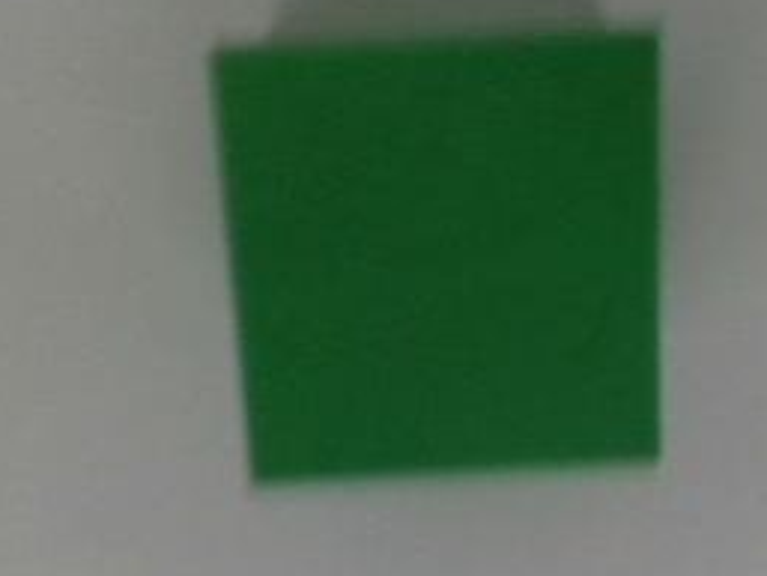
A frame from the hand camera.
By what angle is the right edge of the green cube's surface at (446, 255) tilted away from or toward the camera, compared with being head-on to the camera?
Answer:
0°
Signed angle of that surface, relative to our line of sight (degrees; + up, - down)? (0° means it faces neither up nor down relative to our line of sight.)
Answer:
-8
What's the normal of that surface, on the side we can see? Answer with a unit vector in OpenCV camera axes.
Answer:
x=-0.05, y=0.16, z=-0.99
